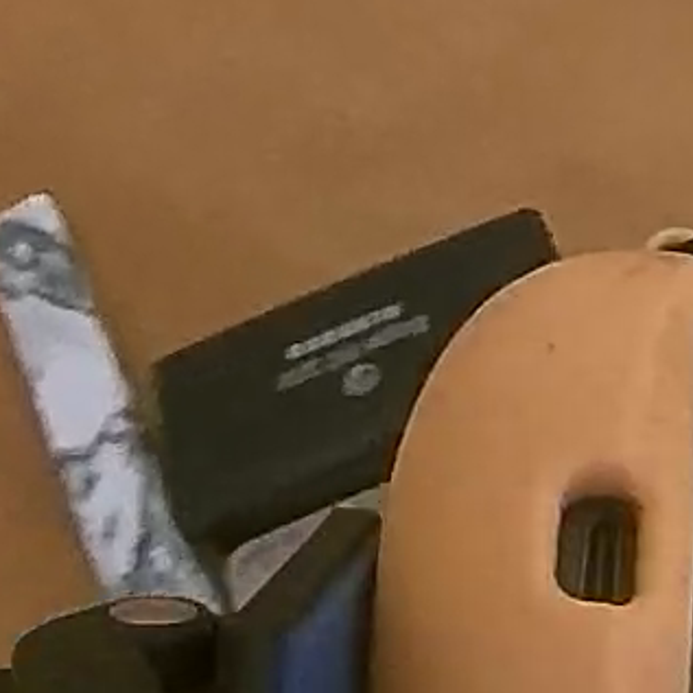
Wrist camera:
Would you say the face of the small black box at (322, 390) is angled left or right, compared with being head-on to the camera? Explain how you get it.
Normal (right, down, forward): (-0.33, -0.46, -0.82)
Result: left

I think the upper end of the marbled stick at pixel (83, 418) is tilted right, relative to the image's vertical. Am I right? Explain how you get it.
Ends: upper (10, 203); lower (164, 629)
Result: no

